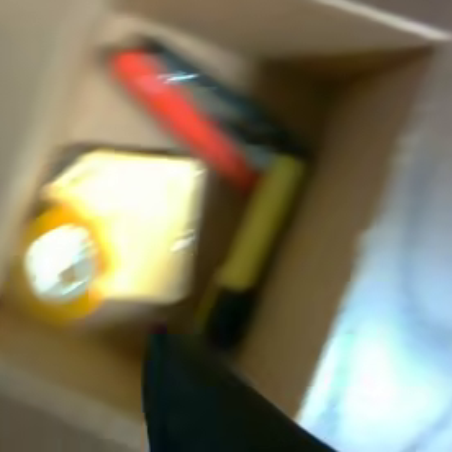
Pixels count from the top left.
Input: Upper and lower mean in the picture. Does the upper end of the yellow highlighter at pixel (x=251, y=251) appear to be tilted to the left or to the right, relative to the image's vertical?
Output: to the right
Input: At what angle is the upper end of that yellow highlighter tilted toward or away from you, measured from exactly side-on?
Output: 3° toward me
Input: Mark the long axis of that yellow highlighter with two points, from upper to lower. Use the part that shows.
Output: (x=291, y=156) and (x=210, y=344)
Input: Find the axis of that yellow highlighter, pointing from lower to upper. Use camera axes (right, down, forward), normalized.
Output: [0.38, -0.92, -0.03]
